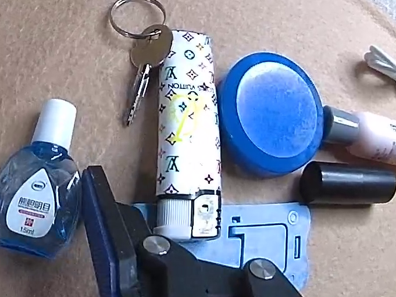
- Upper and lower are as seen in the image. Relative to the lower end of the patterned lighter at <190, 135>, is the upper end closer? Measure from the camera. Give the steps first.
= Ends: upper <183, 29>; lower <187, 240>
Axis, lower to upper (right, down, forward): [-0.03, -0.95, 0.32]
Result: no
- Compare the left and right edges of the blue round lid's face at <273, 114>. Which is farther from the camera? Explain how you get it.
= Normal (right, down, forward): [0.29, -0.23, -0.93]
Result: right
